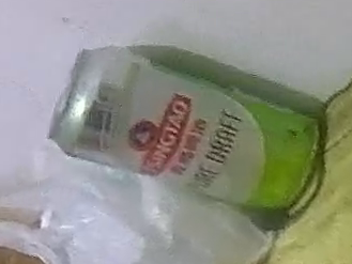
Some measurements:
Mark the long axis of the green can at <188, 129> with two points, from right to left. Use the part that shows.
<312, 177> and <65, 86>
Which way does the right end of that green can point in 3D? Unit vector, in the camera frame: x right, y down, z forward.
(0.90, 0.37, 0.21)
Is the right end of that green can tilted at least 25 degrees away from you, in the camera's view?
No
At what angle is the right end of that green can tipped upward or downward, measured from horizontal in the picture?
Down by 20 degrees
